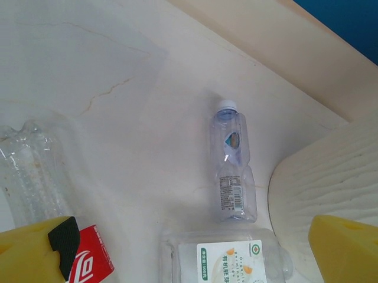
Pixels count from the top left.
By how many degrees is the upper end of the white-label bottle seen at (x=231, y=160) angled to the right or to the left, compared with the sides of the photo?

To the left by 6°.

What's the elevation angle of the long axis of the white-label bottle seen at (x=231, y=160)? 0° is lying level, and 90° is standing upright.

5°.

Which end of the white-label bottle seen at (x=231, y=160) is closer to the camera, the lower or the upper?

The lower end.

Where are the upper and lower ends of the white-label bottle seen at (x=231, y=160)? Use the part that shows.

(x=225, y=100) and (x=238, y=222)

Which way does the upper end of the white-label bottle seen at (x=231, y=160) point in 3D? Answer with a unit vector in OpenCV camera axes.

[0.00, -0.85, 0.52]

